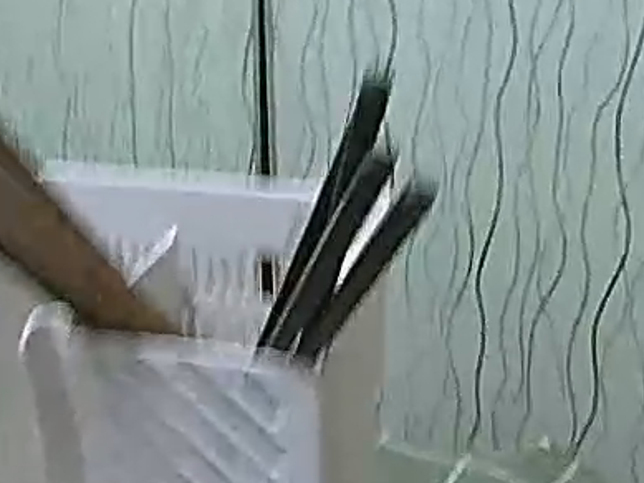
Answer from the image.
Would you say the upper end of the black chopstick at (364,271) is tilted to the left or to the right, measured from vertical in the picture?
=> Right
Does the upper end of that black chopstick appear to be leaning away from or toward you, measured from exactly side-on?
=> Toward
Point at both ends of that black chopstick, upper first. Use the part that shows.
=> (427,181) and (301,361)
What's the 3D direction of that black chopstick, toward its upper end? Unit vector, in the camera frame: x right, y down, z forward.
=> [0.34, -0.56, -0.76]
